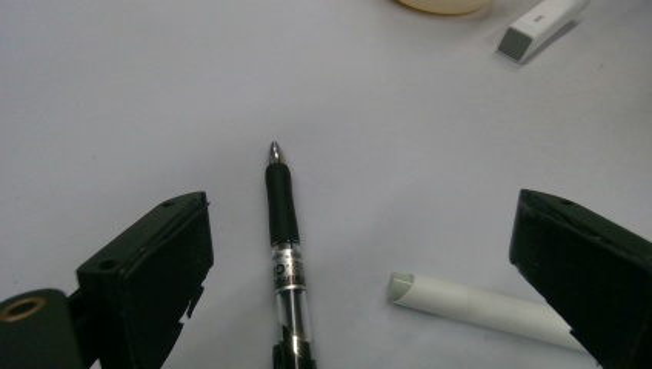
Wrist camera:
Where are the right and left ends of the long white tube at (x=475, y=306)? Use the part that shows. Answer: (x=586, y=334) and (x=388, y=284)
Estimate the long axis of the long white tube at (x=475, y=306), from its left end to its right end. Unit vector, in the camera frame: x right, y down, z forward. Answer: [0.97, 0.23, -0.07]
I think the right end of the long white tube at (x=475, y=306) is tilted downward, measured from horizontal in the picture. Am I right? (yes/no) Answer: yes
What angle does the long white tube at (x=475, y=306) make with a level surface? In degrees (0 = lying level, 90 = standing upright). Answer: 1 deg
